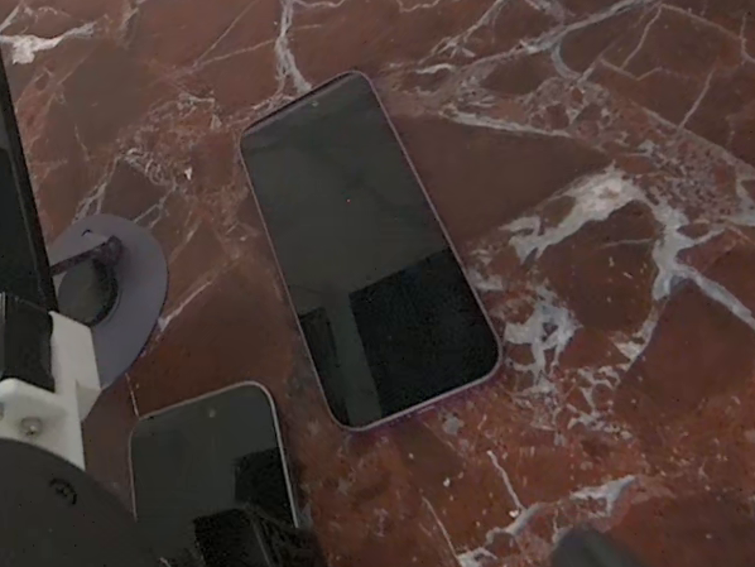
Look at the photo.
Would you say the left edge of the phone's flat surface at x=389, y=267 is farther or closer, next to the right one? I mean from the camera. Farther.
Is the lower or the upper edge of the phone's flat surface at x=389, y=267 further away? Upper.
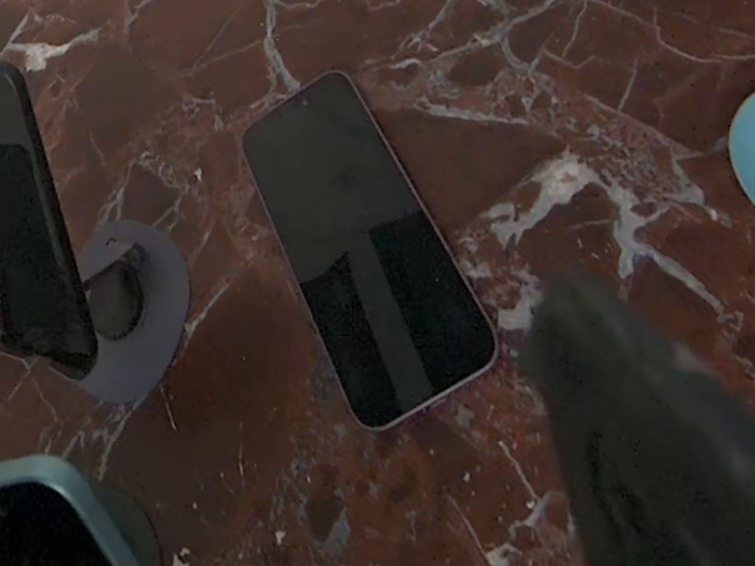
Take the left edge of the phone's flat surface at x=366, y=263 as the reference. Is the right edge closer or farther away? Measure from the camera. Closer.
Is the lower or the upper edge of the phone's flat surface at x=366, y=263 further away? Upper.
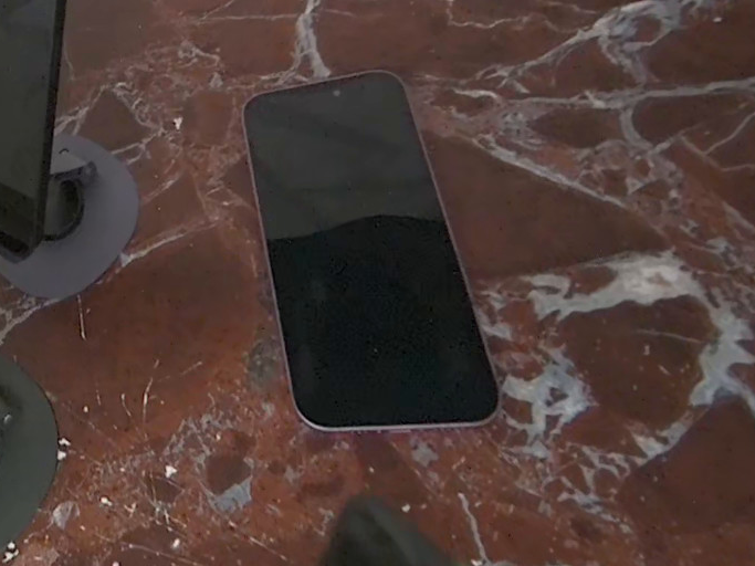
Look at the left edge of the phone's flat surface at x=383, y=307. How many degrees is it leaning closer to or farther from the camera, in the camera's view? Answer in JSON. {"direction": "closer", "degrees": 2}
